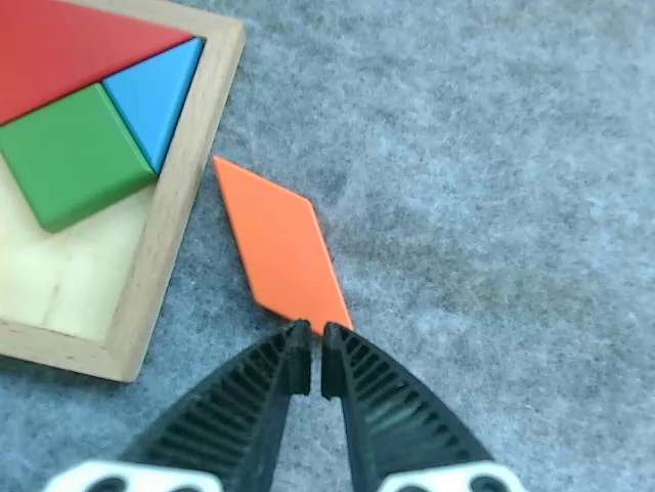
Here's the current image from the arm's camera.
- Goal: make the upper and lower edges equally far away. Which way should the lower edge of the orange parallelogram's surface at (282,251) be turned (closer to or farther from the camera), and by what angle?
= turn it 8 degrees farther from the camera
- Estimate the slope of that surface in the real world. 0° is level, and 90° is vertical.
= 5 degrees
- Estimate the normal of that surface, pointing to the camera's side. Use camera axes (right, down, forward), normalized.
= x=0.06, y=-0.15, z=-0.99
